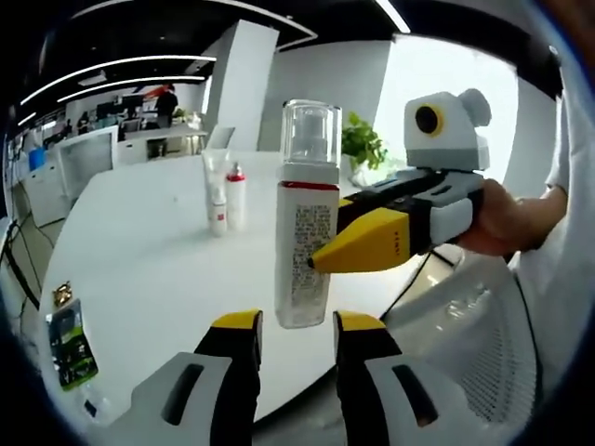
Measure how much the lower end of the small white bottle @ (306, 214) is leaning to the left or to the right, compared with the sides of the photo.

left by 5 deg

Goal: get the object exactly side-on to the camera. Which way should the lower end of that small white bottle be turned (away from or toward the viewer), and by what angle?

turn it toward the viewer by 11 deg

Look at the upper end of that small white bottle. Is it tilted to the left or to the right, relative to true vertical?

left

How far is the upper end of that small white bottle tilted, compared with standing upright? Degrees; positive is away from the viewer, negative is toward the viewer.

19

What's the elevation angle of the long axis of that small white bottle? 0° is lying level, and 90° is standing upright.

70 deg

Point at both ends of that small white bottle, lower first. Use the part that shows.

(296, 328) and (314, 100)

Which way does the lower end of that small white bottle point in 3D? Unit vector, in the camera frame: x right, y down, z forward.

(-0.07, 0.98, 0.18)

